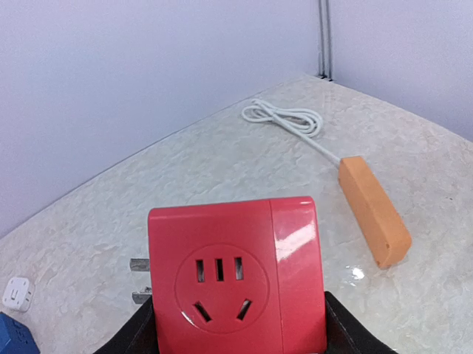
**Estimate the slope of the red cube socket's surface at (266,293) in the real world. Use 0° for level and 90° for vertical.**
34 degrees

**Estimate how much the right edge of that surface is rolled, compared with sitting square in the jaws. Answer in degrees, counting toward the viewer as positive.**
1

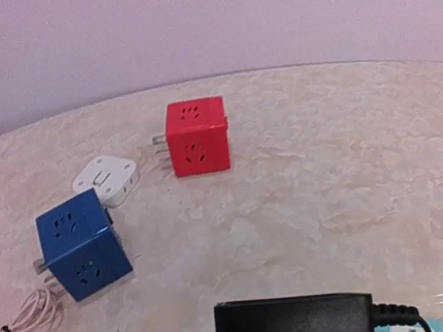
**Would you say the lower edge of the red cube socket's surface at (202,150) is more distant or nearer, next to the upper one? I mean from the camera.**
more distant

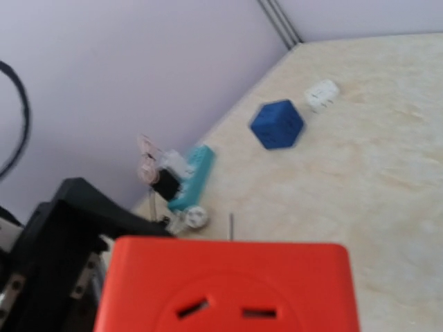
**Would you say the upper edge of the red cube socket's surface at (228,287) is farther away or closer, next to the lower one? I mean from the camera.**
farther away

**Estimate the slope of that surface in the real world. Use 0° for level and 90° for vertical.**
35 degrees

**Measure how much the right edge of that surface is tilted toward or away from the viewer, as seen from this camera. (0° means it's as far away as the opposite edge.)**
toward by 1 degree

